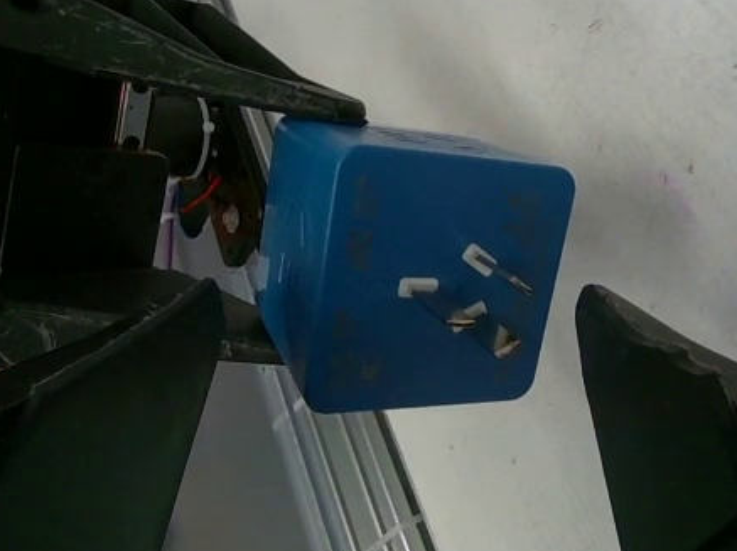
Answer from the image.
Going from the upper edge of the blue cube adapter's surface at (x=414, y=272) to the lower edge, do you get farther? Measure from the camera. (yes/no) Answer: Yes
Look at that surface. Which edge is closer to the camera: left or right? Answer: The left edge
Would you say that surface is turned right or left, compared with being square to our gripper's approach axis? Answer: Right
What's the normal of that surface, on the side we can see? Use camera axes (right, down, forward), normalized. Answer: x=0.29, y=0.30, z=-0.91
